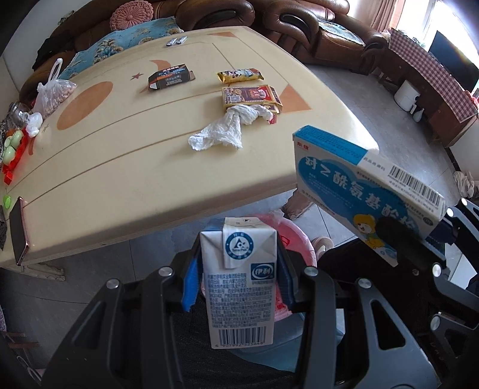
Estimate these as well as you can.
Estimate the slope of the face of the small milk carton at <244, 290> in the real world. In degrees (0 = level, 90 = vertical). 22°
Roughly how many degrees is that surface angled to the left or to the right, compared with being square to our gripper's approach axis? To the right by 4°
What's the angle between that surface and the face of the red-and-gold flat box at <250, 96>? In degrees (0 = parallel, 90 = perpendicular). 22°
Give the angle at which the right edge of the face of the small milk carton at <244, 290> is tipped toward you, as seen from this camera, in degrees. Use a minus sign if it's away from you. -6
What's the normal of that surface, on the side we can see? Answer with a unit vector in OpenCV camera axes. (0.07, -0.03, -1.00)
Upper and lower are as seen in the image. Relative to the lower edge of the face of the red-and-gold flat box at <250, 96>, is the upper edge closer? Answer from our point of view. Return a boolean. False
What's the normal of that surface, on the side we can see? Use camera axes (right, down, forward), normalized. (0.00, -0.40, -0.92)
